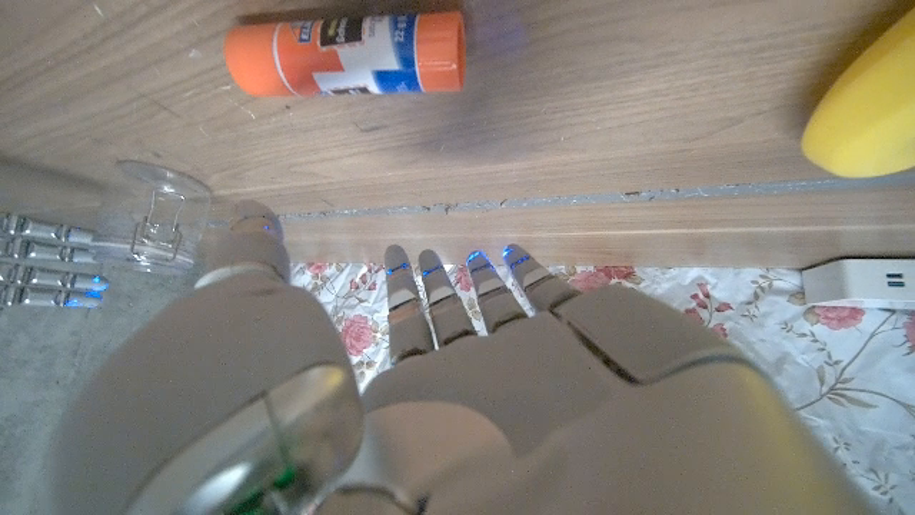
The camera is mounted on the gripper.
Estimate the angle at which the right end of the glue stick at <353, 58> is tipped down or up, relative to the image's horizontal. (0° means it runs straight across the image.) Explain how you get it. Ends: right <463, 52>; left <227, 64>
Result: Up by 3°.
